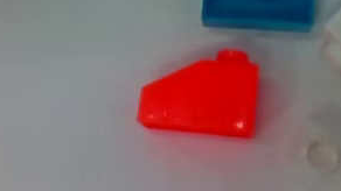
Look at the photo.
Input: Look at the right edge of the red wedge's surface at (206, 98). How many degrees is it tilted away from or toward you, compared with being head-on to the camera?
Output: 2° toward me
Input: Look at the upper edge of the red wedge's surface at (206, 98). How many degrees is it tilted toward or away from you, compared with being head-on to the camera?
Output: 7° away from me
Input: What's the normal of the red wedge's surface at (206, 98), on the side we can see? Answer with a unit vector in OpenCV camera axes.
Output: (-0.08, -0.13, -0.99)
